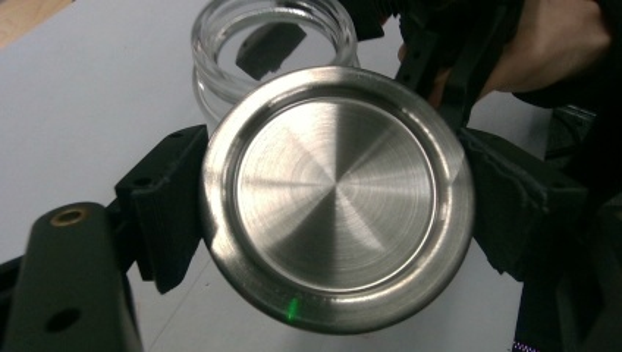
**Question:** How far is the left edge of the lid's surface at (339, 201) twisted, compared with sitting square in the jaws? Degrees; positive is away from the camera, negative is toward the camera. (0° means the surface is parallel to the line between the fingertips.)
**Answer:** 0

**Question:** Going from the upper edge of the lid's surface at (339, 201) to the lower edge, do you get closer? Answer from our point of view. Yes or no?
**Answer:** Yes

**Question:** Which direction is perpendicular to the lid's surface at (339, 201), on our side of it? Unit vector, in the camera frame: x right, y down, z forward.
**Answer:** [-0.01, -0.26, -0.97]

